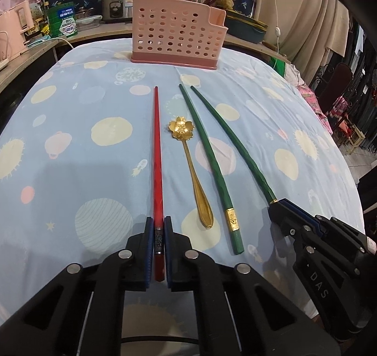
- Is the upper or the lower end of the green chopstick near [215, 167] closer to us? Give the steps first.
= Ends: upper [179, 84]; lower [239, 254]
Axis, lower to upper (right, down, forward): x=-0.22, y=-0.86, z=0.46
Result: the lower end
